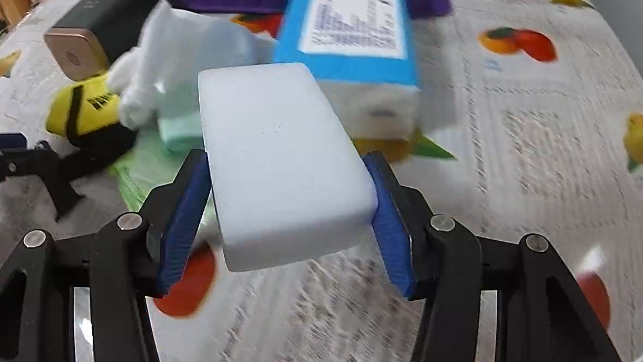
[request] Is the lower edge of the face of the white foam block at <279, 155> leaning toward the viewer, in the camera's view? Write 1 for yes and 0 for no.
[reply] 1
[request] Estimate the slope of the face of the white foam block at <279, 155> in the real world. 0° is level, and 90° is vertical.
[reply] 10°
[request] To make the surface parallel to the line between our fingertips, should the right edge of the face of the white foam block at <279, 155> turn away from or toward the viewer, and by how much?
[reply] turn it 1° toward the viewer
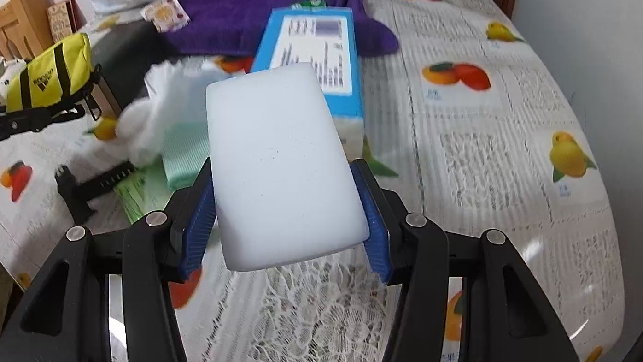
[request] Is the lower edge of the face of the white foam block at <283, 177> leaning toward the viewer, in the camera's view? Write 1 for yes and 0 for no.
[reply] 1
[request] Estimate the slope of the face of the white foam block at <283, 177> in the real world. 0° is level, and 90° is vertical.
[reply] 11°
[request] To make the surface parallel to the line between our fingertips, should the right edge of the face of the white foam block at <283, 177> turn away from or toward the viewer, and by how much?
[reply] turn it 5° away from the viewer
